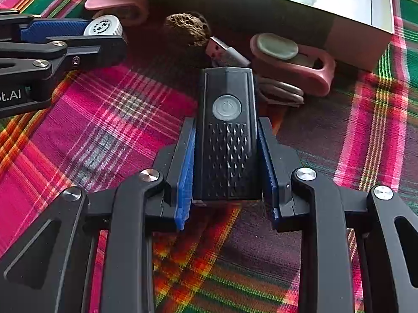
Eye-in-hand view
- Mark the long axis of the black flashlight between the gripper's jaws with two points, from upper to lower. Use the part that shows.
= x=224, y=66 and x=227, y=205
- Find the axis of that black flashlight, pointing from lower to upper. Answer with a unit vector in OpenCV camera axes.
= x=0.01, y=-0.95, z=0.31
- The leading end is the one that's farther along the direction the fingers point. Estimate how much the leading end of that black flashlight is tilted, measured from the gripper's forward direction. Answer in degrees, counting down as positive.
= -36
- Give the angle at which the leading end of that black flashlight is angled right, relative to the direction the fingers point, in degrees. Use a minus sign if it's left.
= -1
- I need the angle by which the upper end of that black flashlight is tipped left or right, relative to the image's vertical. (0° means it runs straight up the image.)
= 1 degree left
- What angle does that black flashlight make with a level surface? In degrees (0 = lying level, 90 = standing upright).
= 0 degrees
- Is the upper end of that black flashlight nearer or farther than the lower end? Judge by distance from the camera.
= Farther
